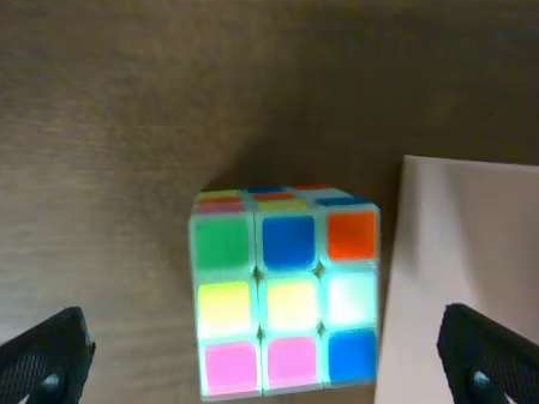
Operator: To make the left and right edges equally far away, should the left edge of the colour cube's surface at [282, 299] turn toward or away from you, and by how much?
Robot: turn it away from me by 9 deg
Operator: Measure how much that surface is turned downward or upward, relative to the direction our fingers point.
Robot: up by 20 deg
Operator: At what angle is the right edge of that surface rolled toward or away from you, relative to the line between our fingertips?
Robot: away by 6 deg
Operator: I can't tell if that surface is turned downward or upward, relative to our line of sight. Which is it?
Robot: down
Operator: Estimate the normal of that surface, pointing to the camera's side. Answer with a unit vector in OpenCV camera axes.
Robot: [0.11, 0.14, -0.98]
